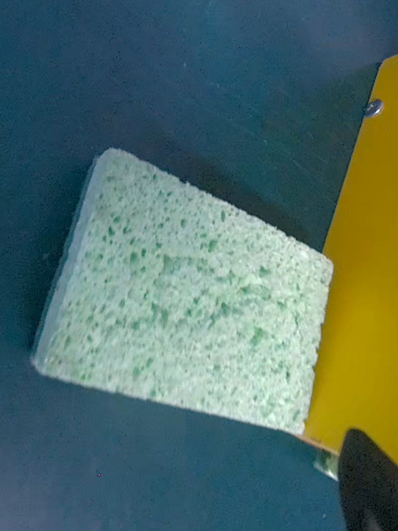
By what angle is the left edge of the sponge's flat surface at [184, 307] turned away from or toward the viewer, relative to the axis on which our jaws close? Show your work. Normal (right, down, forward): (0.57, 0.05, -0.82)
Line between the fingertips: (0.99, -0.01, 0.11)
Result: Toward by 29 deg
